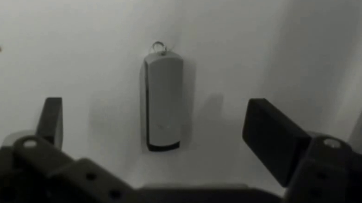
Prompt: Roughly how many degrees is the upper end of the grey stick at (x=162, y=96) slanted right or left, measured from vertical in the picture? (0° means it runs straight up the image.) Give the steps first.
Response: Ends: upper (x=161, y=41); lower (x=162, y=151)
Result: Left by 1°.

